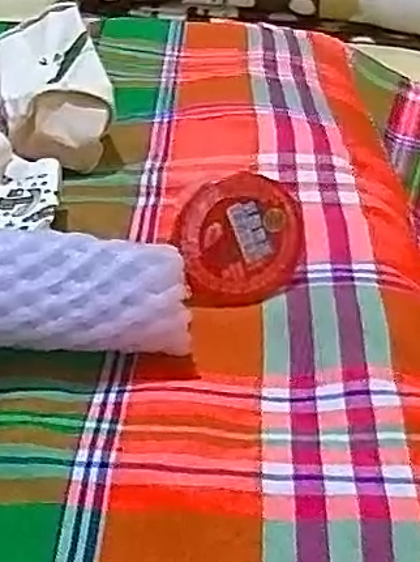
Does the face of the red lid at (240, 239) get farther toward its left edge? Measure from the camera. no
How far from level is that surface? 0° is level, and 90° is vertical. 78 deg
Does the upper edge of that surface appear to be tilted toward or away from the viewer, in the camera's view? toward the viewer
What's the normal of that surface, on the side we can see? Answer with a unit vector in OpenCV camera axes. x=0.30, y=0.33, z=-0.90
